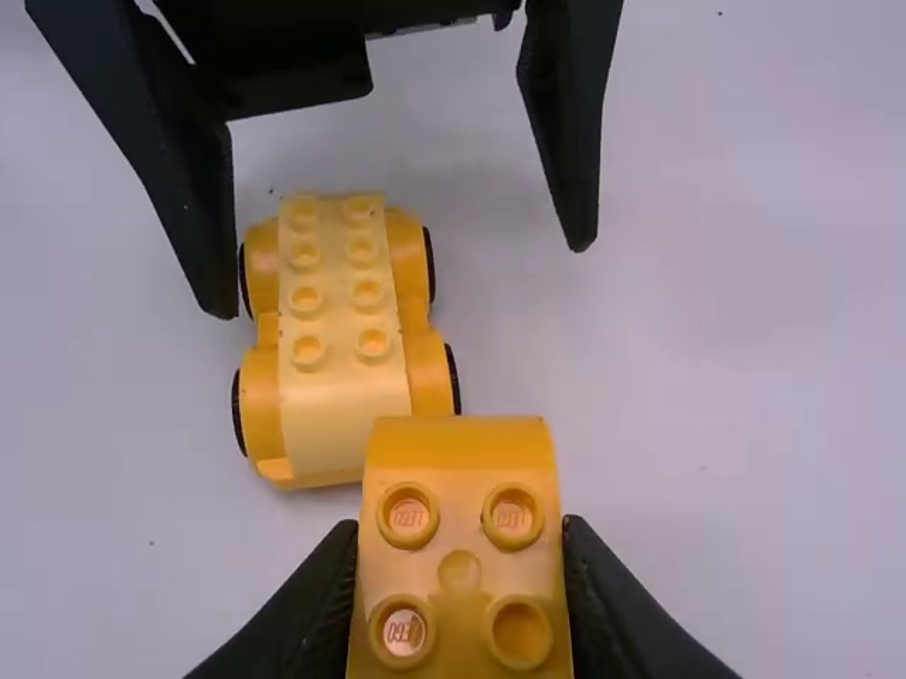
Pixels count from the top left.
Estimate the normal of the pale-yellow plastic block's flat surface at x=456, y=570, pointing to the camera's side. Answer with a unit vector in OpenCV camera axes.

[0.00, -0.52, -0.85]

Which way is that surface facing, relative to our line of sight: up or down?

up

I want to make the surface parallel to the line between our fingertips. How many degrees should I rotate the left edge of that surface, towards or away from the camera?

turn it 1° away from the camera

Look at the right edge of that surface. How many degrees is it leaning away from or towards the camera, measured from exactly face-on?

1° away from the camera

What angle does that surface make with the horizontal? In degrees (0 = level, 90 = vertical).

3°

